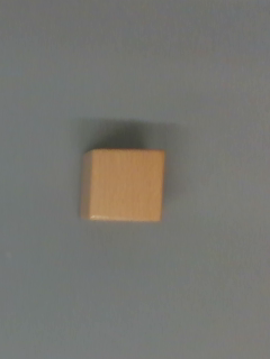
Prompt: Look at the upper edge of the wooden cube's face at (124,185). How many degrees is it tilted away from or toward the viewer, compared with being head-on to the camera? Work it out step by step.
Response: Normal (right, down, forward): [0.21, -0.01, -0.98]
Result: 0 degrees

